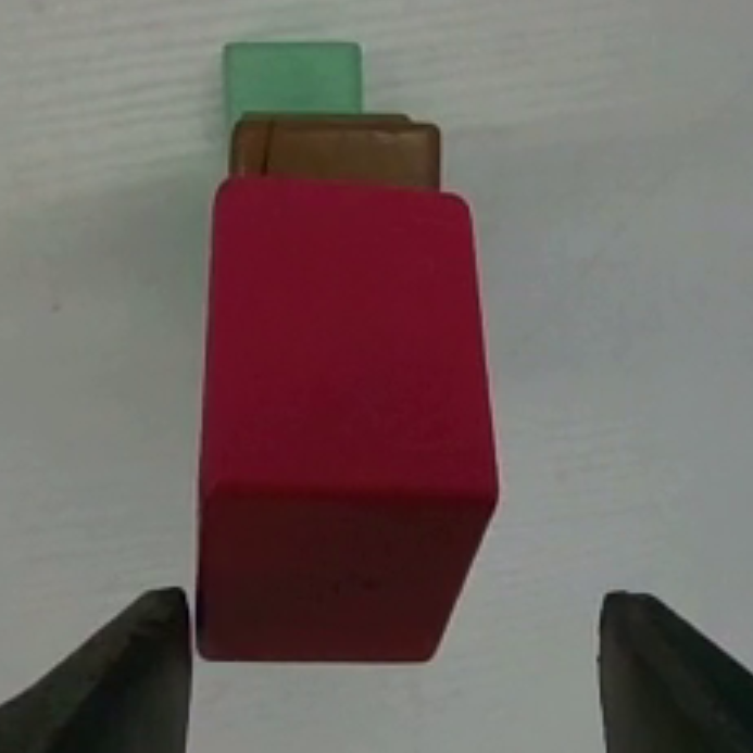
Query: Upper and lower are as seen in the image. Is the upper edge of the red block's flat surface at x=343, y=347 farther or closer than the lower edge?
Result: farther
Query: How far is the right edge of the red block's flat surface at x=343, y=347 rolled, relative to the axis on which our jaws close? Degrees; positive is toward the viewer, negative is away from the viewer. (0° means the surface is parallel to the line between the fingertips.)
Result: -9
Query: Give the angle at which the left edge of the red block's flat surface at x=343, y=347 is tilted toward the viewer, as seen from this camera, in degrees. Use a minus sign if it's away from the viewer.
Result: 7
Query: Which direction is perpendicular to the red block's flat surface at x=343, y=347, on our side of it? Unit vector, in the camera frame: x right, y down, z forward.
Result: (0.12, -0.59, -0.80)
